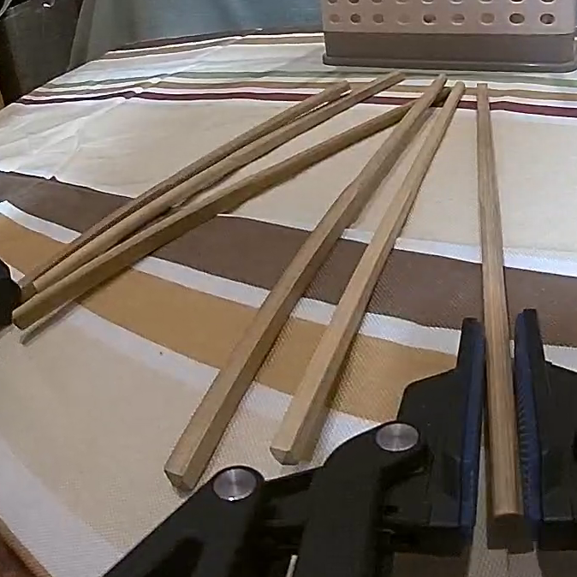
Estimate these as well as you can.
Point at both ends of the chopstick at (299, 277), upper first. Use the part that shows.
(445, 78) and (171, 483)
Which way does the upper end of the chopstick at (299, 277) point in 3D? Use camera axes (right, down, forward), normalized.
(0.45, -0.64, 0.62)
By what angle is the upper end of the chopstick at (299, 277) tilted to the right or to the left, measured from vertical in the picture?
right by 34°
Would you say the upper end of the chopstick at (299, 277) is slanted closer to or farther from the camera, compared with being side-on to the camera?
farther
